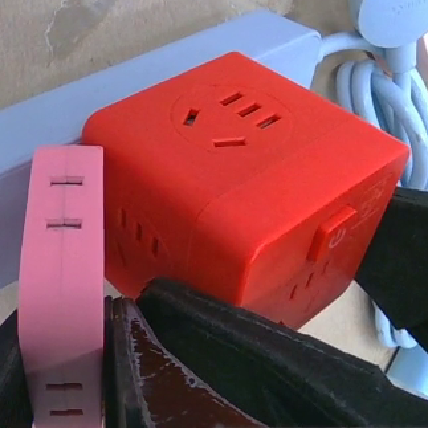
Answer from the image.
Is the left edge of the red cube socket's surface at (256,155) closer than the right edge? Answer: Yep
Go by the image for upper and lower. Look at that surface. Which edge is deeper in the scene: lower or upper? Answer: Upper
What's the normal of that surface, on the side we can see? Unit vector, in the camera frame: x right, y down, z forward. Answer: (0.12, -0.68, -0.72)
